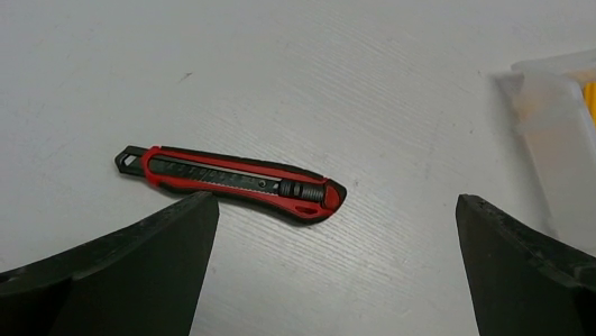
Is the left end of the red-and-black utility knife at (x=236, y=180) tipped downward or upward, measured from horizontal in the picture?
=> Up
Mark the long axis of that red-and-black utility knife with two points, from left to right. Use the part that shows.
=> (x=116, y=155) and (x=344, y=203)
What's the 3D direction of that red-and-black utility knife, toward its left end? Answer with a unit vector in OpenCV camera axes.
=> (-0.97, -0.22, -0.10)
